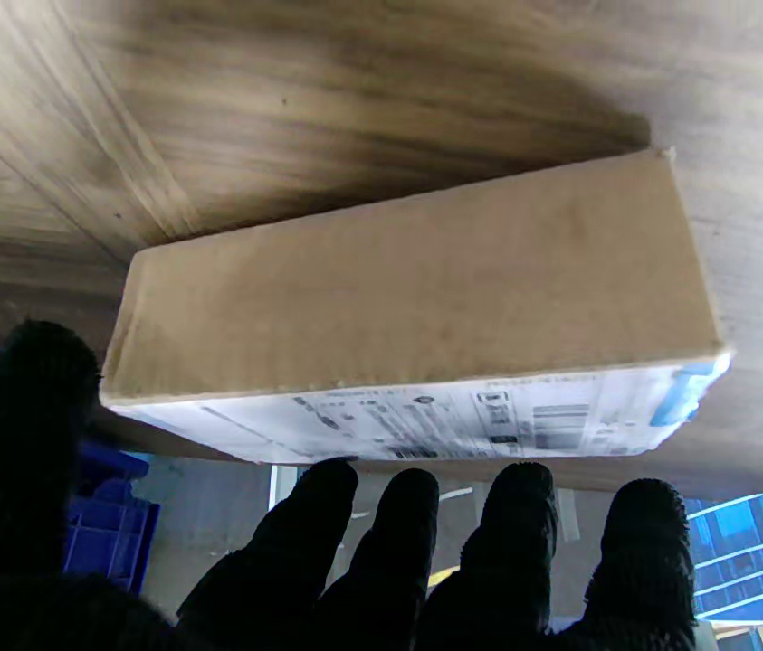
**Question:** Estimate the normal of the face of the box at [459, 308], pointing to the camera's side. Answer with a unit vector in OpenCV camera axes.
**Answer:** x=-0.31, y=-0.36, z=-0.88

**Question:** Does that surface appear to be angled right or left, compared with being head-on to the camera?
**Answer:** Left

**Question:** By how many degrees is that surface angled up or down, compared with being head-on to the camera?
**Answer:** Up by 23°

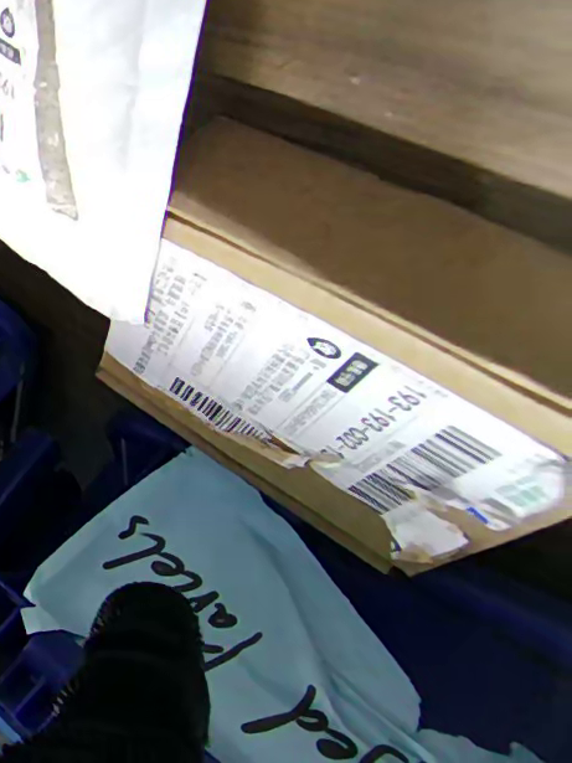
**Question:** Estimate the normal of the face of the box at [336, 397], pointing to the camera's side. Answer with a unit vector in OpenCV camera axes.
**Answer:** x=-0.50, y=0.68, z=-0.53

